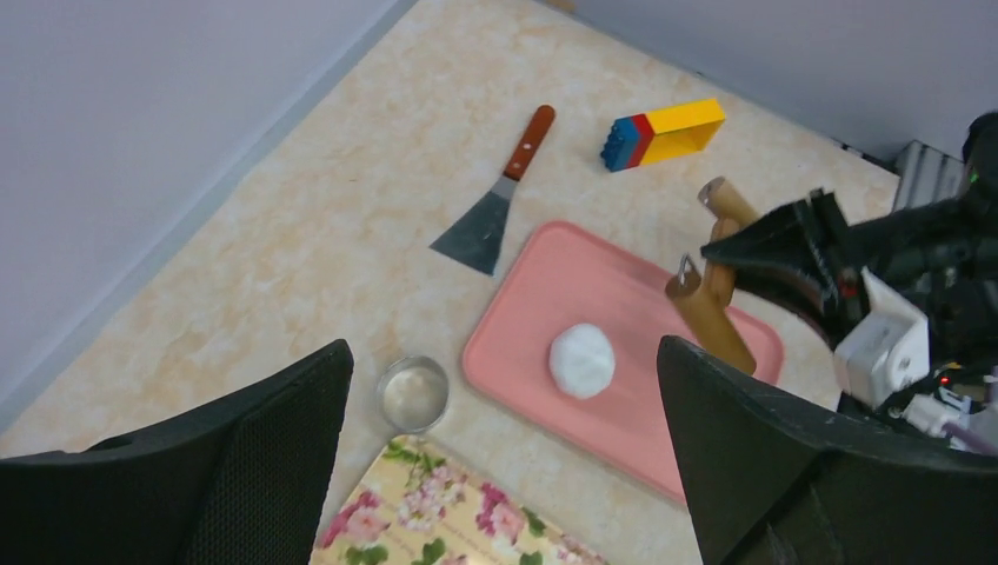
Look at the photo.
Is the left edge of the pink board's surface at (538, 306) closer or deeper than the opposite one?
closer
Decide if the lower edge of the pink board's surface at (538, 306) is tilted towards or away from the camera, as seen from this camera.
towards
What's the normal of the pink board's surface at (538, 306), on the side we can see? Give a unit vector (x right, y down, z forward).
[0.08, -0.38, -0.92]
